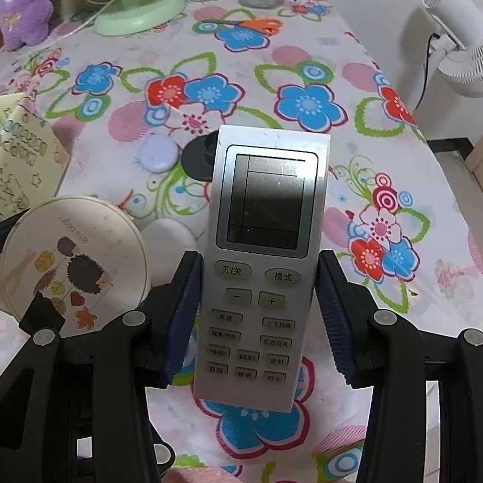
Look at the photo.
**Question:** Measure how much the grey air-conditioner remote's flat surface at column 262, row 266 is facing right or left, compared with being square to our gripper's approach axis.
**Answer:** 5 degrees left

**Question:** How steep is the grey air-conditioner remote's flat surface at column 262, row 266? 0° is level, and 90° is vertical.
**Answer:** 28 degrees

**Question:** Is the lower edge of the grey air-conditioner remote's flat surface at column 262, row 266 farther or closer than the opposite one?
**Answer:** farther

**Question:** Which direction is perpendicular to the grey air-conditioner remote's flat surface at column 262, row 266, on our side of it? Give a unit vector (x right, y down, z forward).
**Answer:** (-0.13, 0.08, -0.99)

